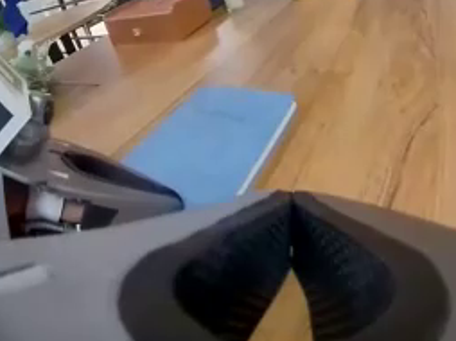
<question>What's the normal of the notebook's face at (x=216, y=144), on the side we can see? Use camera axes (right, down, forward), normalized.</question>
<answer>(-0.28, -0.64, -0.72)</answer>
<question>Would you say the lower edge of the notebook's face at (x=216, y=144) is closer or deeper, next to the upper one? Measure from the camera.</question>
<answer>closer</answer>
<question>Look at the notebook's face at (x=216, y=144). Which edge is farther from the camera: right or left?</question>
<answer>the left edge</answer>
